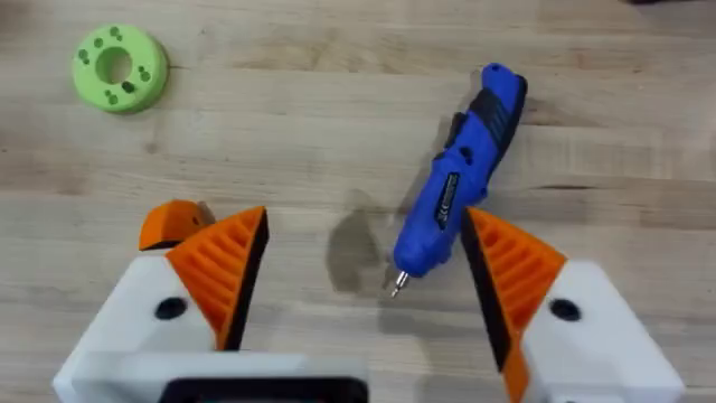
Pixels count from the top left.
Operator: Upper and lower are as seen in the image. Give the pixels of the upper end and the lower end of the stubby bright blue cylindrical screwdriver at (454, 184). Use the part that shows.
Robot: (518, 72) and (395, 288)
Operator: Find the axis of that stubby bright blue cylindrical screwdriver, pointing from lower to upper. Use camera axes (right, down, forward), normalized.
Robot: x=0.50, y=-0.86, z=0.05
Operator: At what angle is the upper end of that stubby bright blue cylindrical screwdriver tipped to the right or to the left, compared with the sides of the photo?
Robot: To the right by 29°
